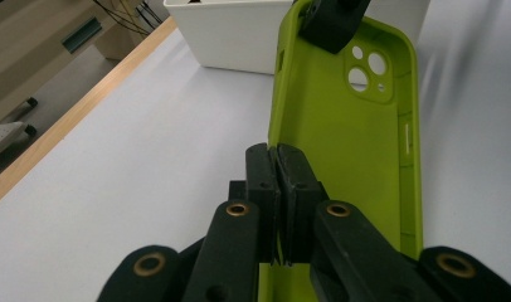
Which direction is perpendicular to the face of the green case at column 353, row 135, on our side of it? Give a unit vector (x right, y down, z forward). [0.30, -0.13, -0.95]
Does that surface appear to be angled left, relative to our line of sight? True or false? false
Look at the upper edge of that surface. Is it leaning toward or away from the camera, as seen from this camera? away
